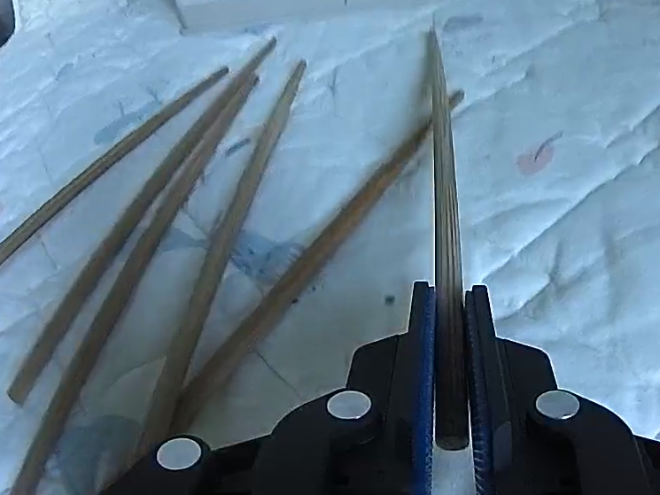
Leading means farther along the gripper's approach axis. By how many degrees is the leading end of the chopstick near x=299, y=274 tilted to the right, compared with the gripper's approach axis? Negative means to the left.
34
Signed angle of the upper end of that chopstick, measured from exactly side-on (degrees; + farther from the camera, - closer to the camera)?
22
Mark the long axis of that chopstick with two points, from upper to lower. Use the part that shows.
x=433, y=121 and x=171, y=426
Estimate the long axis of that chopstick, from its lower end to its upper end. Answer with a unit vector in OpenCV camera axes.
[0.60, -0.69, 0.40]
